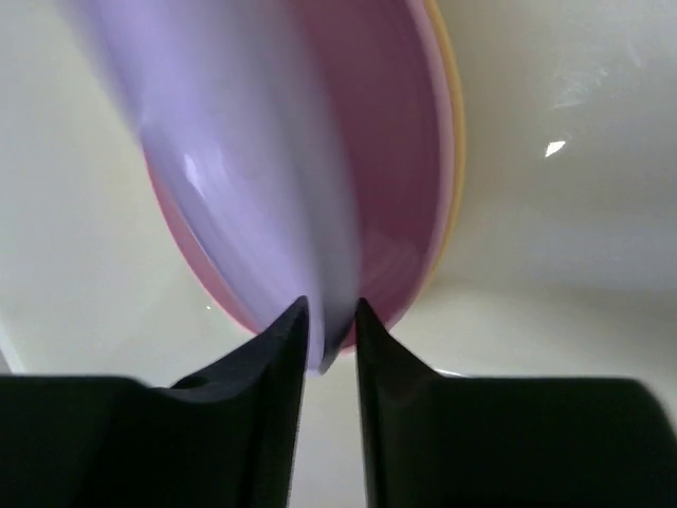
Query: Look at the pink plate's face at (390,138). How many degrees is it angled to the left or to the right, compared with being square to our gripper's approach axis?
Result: to the left by 20 degrees
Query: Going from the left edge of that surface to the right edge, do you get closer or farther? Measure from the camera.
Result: closer
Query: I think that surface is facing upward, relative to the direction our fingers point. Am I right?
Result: yep
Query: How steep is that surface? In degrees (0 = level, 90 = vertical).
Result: 20 degrees
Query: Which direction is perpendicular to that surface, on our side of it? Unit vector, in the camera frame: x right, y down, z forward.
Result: (-0.33, 0.38, -0.86)
